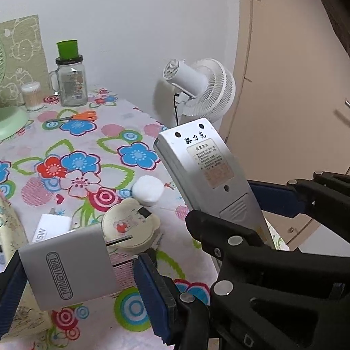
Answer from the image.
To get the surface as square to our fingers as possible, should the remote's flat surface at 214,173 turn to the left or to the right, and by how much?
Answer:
turn it to the right by 7°
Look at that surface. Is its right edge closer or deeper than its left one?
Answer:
deeper
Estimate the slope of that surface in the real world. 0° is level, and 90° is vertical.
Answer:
23°
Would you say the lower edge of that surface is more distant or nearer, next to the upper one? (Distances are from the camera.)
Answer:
nearer
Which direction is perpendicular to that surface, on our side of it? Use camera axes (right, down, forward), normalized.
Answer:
x=0.34, y=-0.38, z=-0.86
